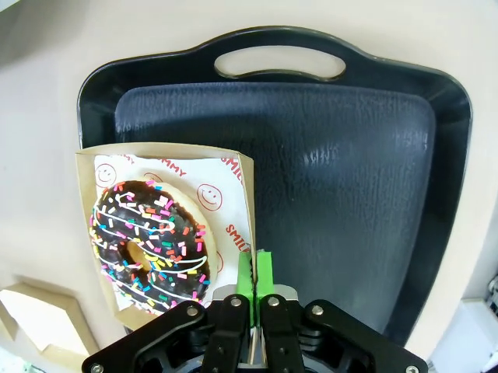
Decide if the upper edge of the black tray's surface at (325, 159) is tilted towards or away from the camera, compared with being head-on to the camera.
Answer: Towards the camera.
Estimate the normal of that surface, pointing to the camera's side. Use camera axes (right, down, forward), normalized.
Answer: x=-0.06, y=0.31, z=-0.95
